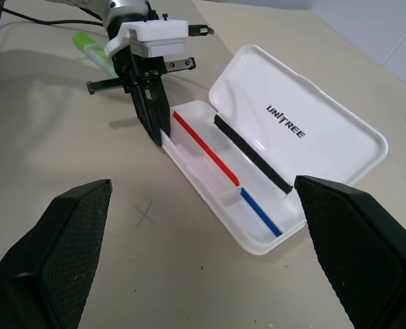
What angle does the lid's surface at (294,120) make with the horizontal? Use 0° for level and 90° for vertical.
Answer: 61°
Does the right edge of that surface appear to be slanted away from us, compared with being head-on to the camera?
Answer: no
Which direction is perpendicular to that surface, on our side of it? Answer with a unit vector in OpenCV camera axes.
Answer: [-0.51, 0.04, -0.86]
